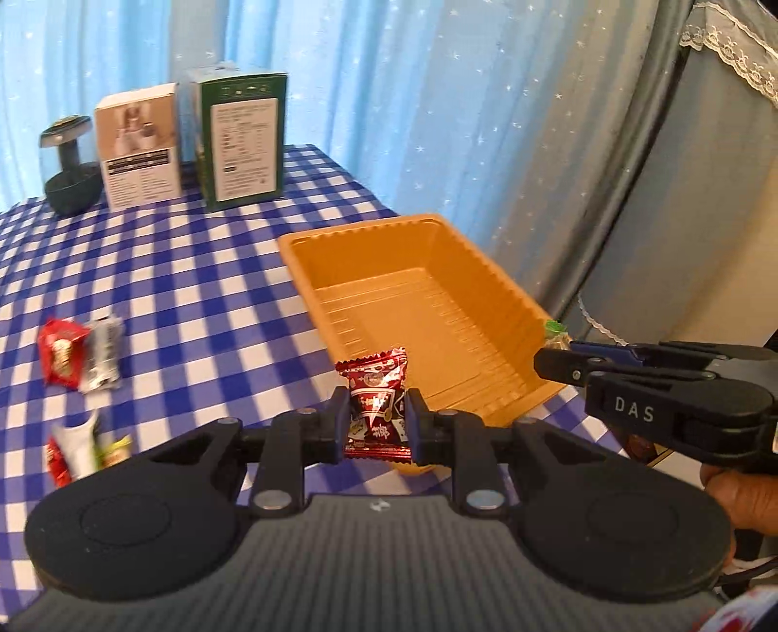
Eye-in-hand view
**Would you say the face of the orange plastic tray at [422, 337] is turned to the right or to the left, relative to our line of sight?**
right

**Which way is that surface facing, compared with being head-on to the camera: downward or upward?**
up

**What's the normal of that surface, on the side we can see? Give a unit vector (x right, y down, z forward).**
x=0.16, y=-0.69, z=-0.70

